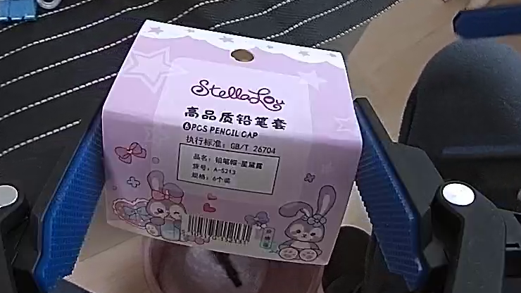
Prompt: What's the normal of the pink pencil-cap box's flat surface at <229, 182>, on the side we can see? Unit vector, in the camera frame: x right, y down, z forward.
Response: (-0.01, 0.47, -0.88)

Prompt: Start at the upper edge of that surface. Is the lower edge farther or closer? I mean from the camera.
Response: farther

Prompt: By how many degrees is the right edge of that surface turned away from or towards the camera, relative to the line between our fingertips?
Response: towards the camera by 5 degrees

